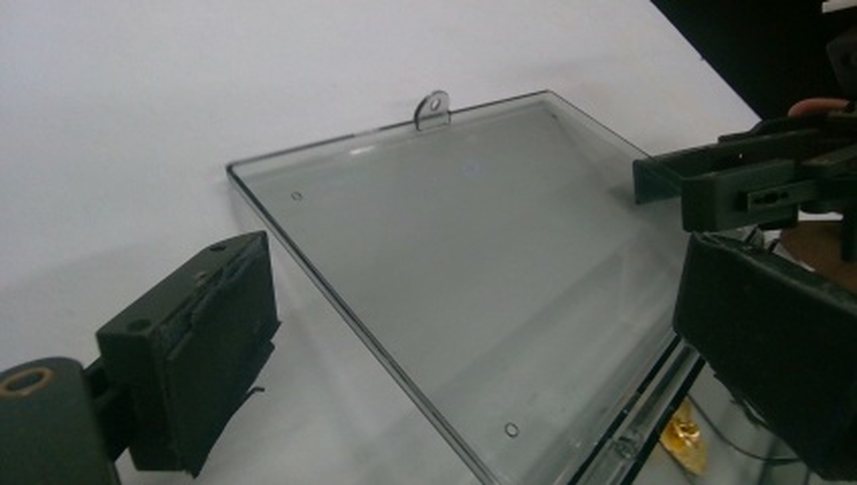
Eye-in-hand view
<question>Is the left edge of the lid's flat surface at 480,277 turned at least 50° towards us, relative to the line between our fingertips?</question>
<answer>No.</answer>
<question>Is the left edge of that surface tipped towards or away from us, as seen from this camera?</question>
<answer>Towards us.</answer>
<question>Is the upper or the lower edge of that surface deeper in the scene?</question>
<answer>The upper edge.</answer>
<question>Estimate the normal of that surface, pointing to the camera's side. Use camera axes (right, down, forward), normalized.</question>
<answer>(0.44, -0.49, -0.76)</answer>
